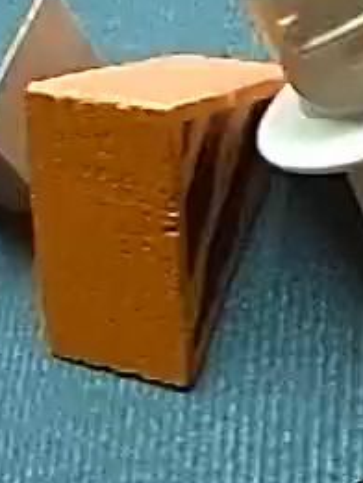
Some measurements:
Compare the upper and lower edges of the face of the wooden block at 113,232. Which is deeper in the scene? Lower.
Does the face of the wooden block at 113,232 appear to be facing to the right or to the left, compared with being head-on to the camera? Left.
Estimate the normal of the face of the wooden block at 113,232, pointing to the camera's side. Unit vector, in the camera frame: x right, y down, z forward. (-0.56, 0.25, -0.79)
